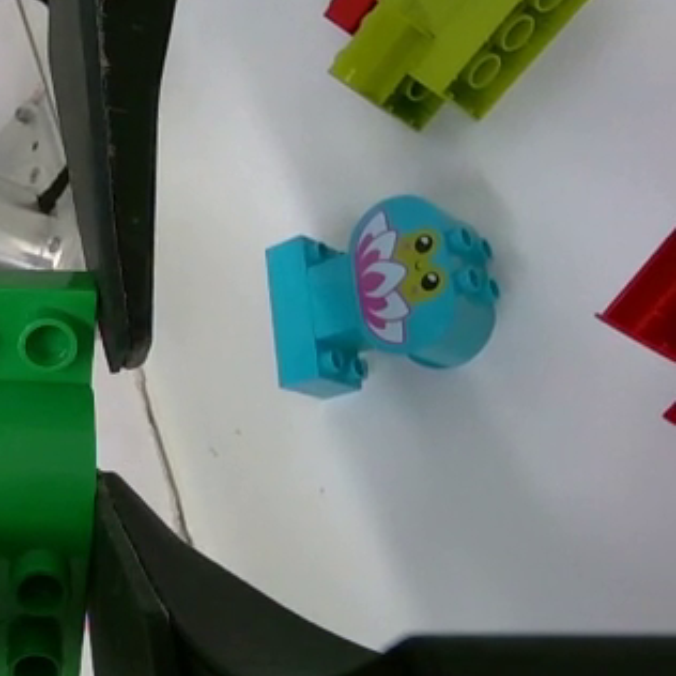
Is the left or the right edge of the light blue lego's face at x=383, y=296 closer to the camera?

the right edge

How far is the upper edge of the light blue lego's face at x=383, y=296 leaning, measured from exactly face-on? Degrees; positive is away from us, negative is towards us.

14

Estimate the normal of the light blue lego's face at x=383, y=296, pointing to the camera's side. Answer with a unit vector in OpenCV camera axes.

x=-0.54, y=-0.18, z=-0.82

